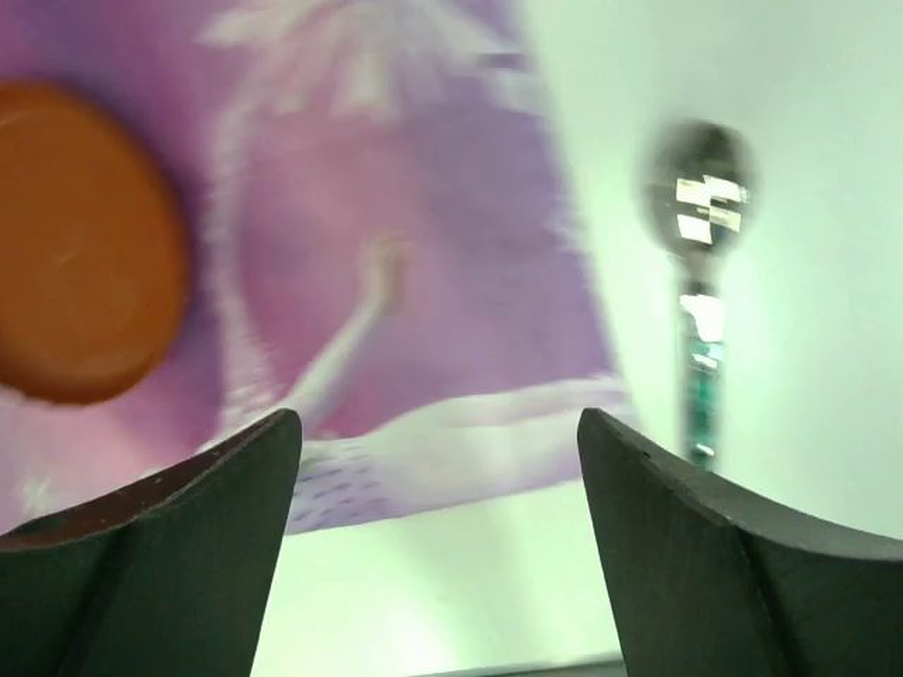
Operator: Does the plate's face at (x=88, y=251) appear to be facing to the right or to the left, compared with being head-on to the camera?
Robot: Left
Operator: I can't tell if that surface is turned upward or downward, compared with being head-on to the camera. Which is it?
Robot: Down
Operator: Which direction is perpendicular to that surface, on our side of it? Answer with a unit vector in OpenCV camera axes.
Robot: (-0.16, 0.27, -0.95)
